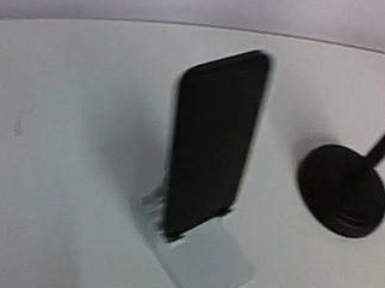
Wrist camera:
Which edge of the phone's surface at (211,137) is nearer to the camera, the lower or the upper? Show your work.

Normal (right, down, forward): [0.54, 0.60, -0.59]
Result: Upper

